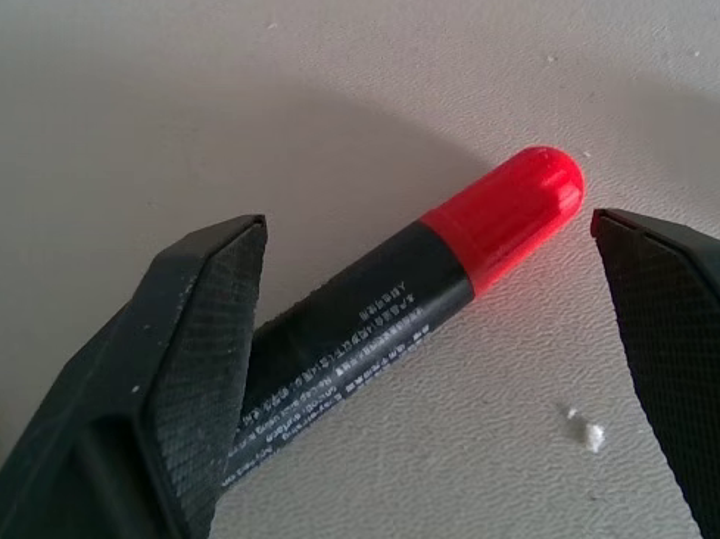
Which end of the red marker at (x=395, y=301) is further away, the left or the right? Right.
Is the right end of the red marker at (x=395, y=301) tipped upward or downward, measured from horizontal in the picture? Up.
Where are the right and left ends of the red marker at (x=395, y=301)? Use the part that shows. (x=576, y=164) and (x=199, y=446)
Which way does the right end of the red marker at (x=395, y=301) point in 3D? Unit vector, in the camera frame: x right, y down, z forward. [0.80, -0.57, 0.18]
